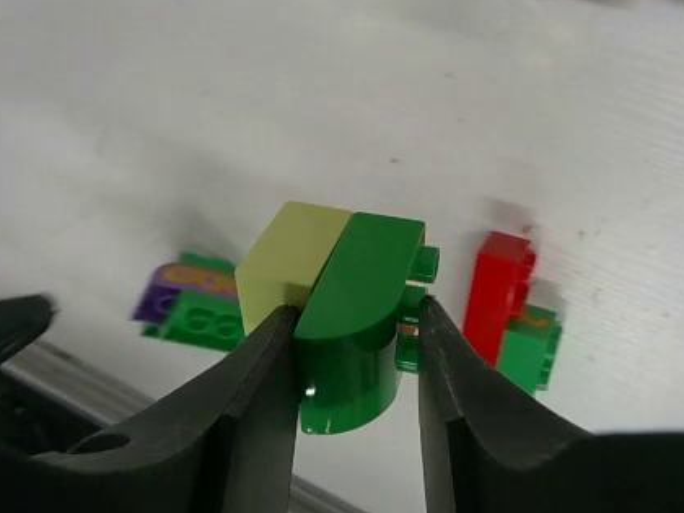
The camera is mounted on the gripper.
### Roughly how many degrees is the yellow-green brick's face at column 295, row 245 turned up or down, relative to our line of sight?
up by 56°

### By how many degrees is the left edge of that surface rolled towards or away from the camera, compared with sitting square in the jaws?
towards the camera by 3°

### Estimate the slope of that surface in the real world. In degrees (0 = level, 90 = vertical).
78°

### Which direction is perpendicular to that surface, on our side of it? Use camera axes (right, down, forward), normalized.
x=-0.01, y=-0.82, z=-0.58

